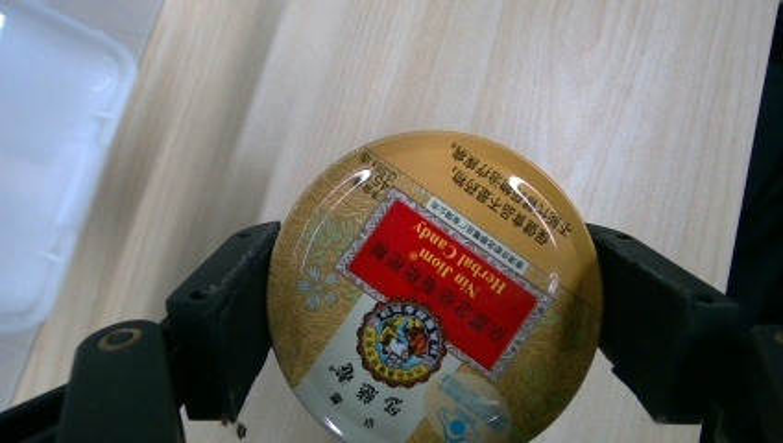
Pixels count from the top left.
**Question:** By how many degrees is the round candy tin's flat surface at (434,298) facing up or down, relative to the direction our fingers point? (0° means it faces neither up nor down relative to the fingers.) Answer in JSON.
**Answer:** {"direction": "up", "degrees": 18}

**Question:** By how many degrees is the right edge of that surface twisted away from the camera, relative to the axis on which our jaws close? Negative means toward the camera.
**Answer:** -1

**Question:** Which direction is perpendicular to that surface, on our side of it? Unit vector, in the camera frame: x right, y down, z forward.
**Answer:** (-0.02, -0.01, -1.00)

